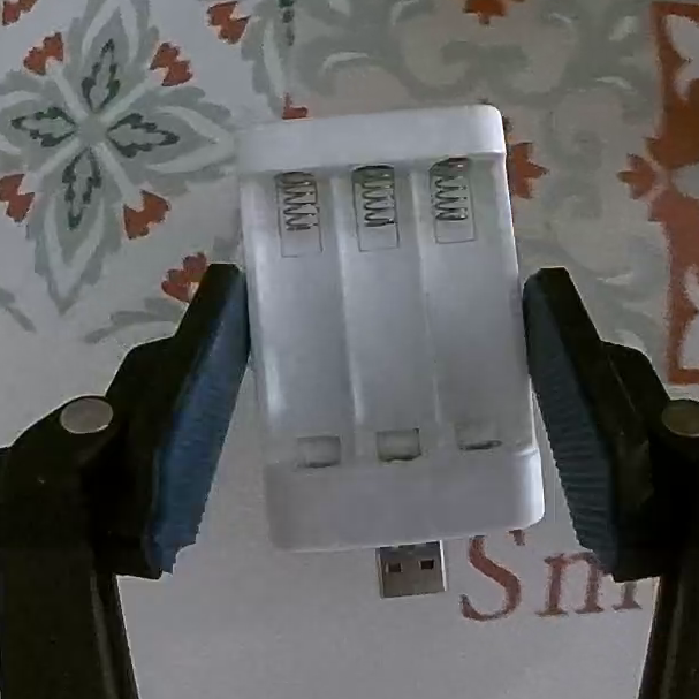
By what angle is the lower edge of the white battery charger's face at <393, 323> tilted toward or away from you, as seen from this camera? away from me by 1 deg
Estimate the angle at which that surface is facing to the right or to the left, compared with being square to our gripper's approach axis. to the right by 4 deg
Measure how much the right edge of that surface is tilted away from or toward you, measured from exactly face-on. away from me by 5 deg
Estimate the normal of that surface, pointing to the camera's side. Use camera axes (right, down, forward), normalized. [0.02, 0.05, -1.00]
